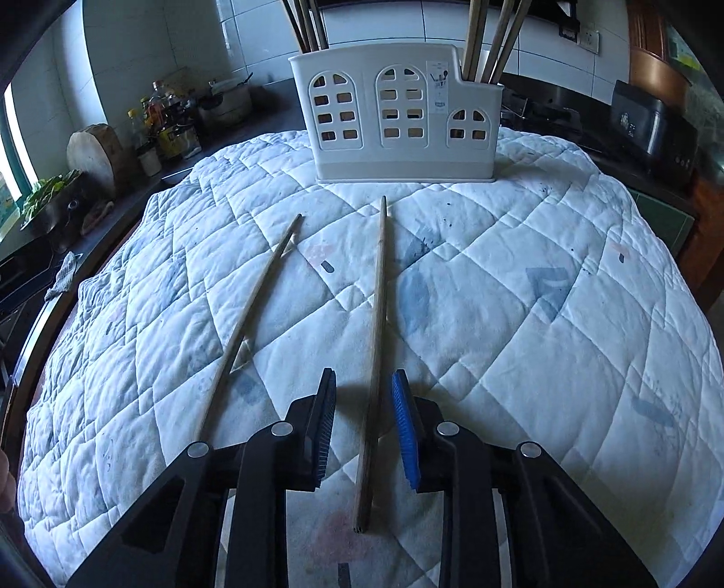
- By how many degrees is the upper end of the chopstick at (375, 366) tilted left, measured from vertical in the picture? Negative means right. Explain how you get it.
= Ends: upper (384, 196); lower (361, 533)
Result: -4
